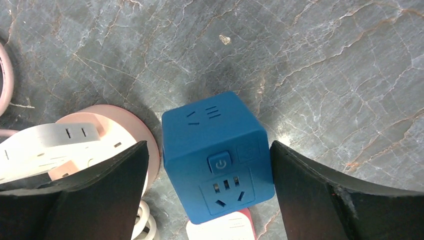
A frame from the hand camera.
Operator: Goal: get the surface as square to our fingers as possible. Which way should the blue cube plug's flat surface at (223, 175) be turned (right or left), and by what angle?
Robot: Turn it left by 12 degrees.
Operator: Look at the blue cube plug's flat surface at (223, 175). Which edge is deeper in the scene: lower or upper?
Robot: Lower.
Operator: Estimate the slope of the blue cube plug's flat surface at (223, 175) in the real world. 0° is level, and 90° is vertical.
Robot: 18 degrees.
